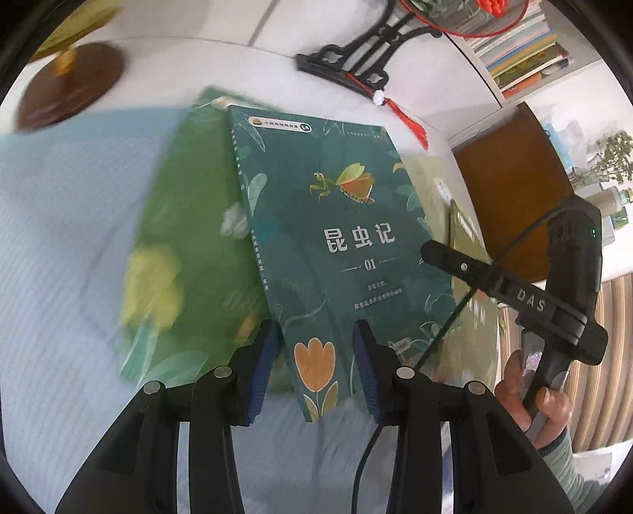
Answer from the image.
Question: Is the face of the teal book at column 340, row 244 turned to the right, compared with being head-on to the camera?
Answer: yes

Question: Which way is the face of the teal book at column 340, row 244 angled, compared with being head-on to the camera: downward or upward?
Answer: up

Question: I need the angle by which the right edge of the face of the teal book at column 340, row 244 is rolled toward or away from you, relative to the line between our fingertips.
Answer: 25° away

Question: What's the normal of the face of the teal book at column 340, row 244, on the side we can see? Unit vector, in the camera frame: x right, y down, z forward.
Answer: x=0.44, y=-0.30, z=-0.85

